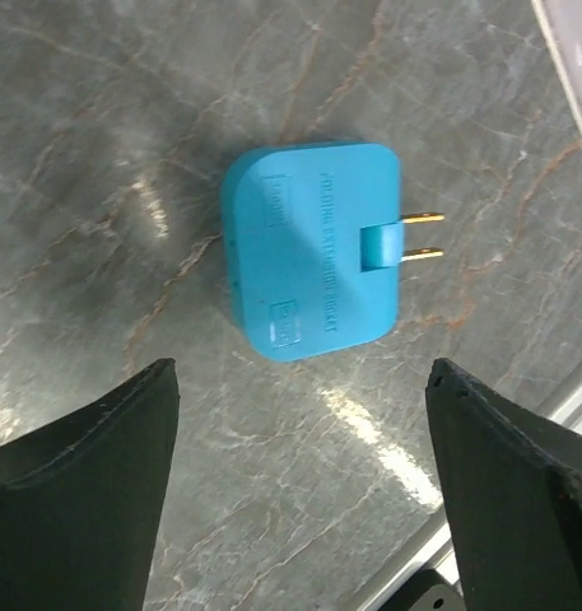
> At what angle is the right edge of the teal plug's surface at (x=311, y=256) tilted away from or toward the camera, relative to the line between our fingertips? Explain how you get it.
Normal (right, down, forward): x=0.38, y=0.31, z=-0.87
Line between the fingertips: x=1.00, y=0.00, z=-0.03
Result: 24° away from the camera
